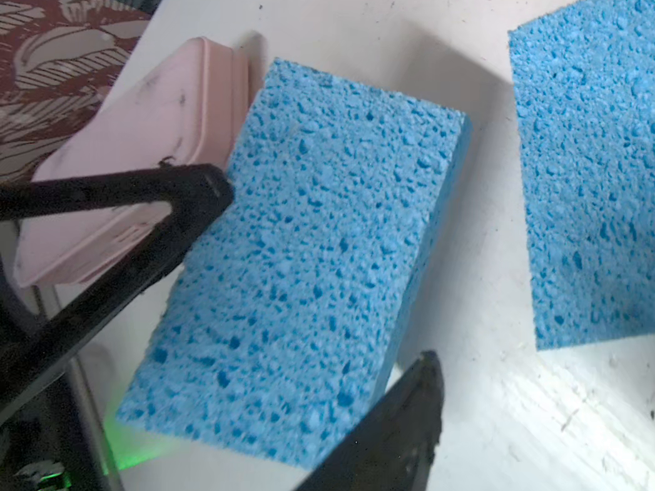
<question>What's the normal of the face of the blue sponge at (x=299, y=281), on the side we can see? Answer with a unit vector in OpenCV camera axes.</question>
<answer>x=-0.50, y=0.00, z=-0.87</answer>
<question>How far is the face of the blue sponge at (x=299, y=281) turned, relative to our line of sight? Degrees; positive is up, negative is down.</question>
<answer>-4</answer>
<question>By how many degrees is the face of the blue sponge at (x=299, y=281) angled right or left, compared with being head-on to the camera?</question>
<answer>Left by 32 degrees.</answer>
